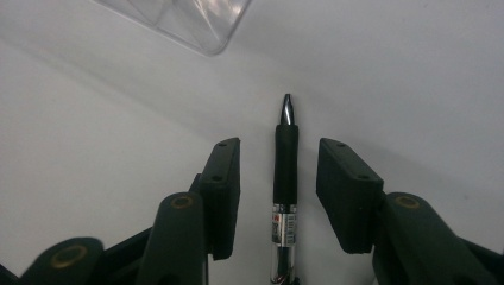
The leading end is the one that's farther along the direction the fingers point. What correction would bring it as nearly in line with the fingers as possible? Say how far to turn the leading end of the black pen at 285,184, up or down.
turn it down by 69°
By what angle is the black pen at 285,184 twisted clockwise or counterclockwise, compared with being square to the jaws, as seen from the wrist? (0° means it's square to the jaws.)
clockwise by 2°
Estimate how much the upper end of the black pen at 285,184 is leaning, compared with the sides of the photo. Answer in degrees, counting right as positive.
2
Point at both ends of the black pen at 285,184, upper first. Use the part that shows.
288,94 and 282,284
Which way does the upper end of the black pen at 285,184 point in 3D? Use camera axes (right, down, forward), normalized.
x=0.04, y=-1.00, z=0.06
